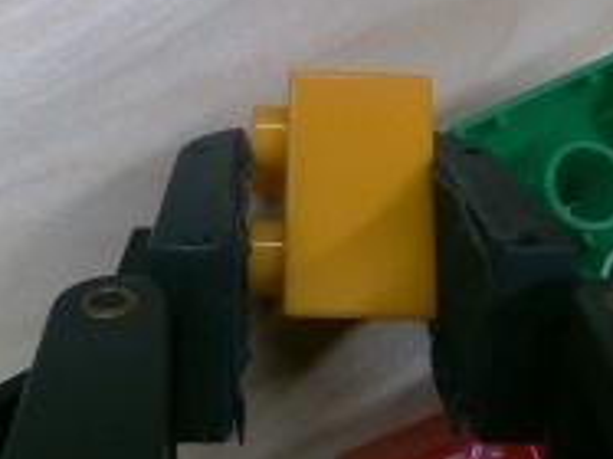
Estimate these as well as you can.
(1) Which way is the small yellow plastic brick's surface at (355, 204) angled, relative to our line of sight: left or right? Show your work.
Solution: Normal (right, down, forward): (0.07, -0.11, -0.99)
Result: right
